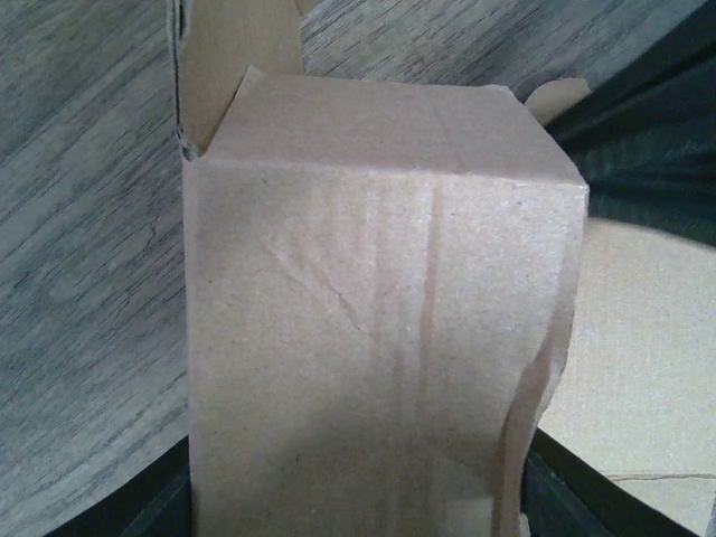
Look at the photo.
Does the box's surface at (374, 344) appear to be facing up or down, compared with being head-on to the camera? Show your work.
Normal (right, down, forward): x=0.07, y=0.16, z=-0.98
Result: down

